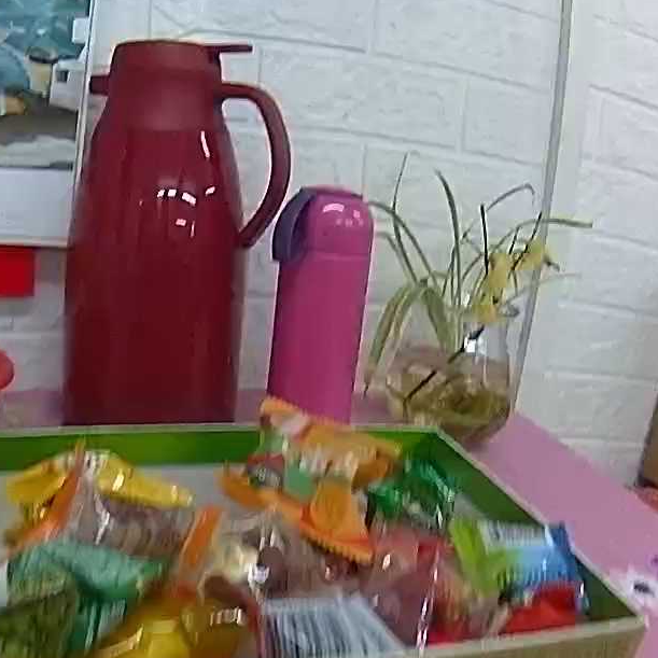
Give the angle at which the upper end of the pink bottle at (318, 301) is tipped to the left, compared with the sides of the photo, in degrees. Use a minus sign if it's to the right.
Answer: -6
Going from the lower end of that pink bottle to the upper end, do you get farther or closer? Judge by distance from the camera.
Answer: closer
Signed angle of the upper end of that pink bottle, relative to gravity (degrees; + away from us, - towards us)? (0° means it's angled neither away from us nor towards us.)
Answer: -2
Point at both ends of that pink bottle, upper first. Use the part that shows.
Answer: (330, 186) and (305, 416)
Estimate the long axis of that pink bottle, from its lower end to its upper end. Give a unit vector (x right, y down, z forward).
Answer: [0.12, -0.96, -0.26]
